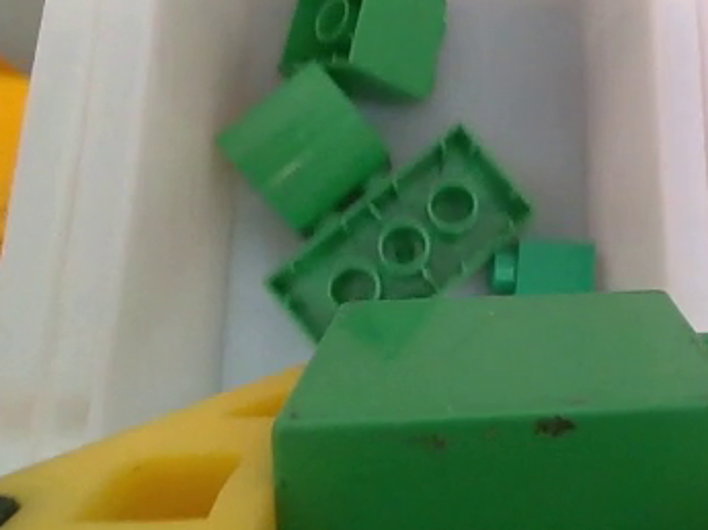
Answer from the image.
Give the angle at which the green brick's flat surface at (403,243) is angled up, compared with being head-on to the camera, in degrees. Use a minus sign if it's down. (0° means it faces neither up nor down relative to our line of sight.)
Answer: 8
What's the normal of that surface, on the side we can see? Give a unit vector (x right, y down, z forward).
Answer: (-0.03, -0.11, -0.99)
